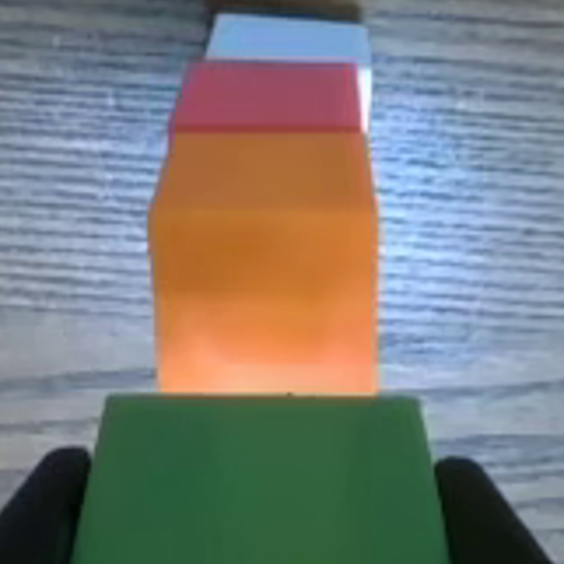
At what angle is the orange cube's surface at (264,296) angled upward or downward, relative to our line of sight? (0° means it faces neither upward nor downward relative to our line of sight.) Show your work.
Normal (right, down, forward): [-0.06, 0.33, -0.94]
Result: down by 20 degrees
